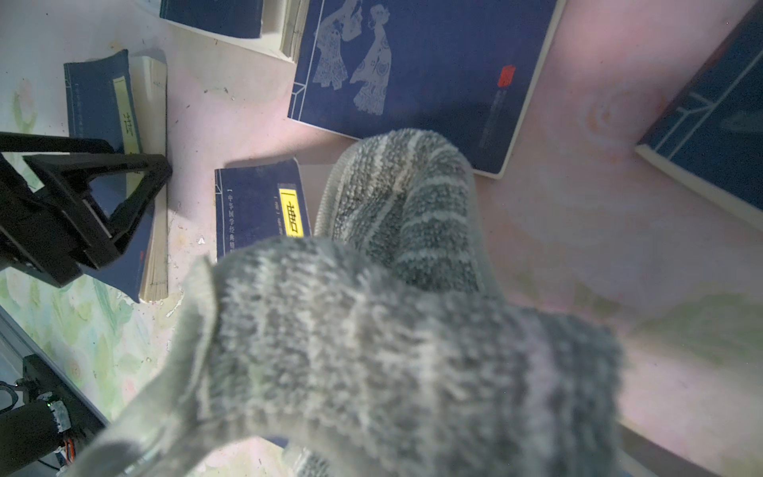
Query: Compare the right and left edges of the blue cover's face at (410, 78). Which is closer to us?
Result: right
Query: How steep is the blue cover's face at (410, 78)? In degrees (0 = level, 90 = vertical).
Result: 2°
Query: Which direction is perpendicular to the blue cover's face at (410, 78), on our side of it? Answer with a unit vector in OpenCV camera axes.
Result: [-0.38, 0.13, -0.92]
